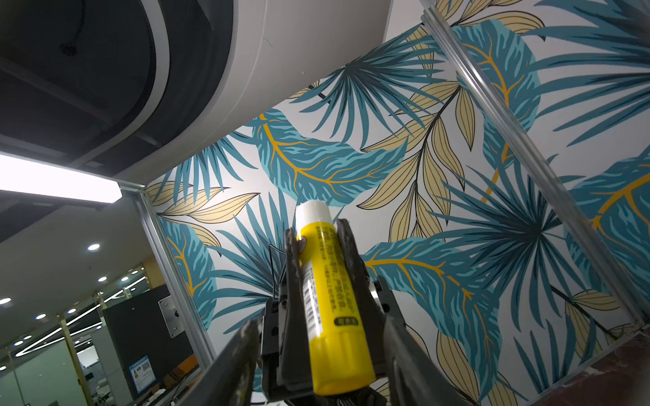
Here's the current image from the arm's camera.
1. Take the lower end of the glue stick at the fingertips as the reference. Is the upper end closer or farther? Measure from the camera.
Farther
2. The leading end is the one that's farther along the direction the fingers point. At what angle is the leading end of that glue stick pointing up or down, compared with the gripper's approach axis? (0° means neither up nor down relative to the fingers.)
Up by 14°
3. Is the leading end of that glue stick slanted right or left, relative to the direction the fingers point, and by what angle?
Left by 10°
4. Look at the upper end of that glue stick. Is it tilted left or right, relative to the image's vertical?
Left
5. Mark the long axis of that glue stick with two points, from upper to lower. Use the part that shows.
x=311, y=200 and x=345, y=392
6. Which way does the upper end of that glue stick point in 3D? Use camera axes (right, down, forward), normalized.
(-0.17, -0.65, 0.74)
